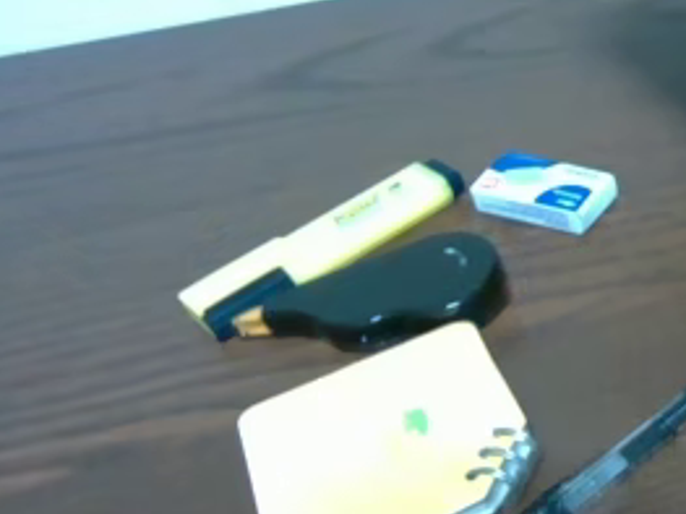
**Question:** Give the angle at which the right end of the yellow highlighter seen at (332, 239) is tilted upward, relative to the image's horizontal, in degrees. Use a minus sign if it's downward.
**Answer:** 28

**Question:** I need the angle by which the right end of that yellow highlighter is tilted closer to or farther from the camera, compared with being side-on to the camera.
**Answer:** 15 deg farther.

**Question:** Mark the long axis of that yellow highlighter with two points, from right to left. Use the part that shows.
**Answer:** (458, 173) and (191, 312)

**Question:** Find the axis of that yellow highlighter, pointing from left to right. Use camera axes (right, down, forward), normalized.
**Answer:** (0.82, -0.50, 0.26)

